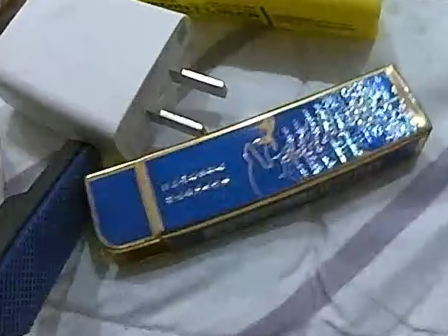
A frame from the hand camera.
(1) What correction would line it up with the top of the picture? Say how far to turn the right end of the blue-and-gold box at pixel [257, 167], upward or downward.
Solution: turn it 21 degrees downward
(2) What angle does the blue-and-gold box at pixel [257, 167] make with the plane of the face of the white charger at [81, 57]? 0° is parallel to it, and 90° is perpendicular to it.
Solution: 1 degree
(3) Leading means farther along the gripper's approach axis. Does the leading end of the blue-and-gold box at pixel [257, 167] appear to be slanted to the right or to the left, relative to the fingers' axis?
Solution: to the right
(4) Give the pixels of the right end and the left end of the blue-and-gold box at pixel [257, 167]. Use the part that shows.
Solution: [418, 98] and [93, 225]
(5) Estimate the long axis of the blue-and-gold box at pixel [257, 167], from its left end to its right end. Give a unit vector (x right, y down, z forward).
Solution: (0.93, -0.36, -0.02)
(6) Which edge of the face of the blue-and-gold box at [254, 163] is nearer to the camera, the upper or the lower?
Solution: the lower edge
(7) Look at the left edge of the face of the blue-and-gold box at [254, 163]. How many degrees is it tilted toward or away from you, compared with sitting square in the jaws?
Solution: 0 degrees
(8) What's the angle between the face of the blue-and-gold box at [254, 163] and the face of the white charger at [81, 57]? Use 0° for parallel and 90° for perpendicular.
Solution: 4 degrees
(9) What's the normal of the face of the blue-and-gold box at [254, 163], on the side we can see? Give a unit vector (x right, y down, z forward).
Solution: (-0.13, -0.28, -0.95)
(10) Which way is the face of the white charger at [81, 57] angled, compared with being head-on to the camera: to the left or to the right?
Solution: to the left
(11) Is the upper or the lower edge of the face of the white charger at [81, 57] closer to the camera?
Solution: the lower edge
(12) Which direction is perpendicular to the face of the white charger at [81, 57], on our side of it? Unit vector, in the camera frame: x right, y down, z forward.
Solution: (-0.13, -0.34, -0.93)
